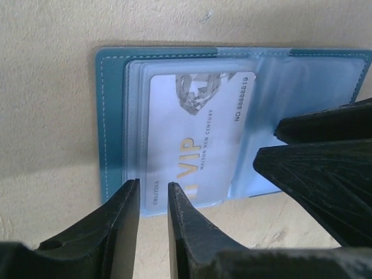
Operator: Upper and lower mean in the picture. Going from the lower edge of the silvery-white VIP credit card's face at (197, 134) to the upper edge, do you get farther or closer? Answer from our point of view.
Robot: closer
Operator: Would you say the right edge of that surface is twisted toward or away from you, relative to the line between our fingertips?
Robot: away from me
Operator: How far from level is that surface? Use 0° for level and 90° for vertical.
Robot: 1°
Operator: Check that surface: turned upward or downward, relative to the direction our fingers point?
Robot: upward
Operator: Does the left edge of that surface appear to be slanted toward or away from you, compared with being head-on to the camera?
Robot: toward me
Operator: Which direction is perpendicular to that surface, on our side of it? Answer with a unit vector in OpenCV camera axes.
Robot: x=0.32, y=0.50, z=-0.80
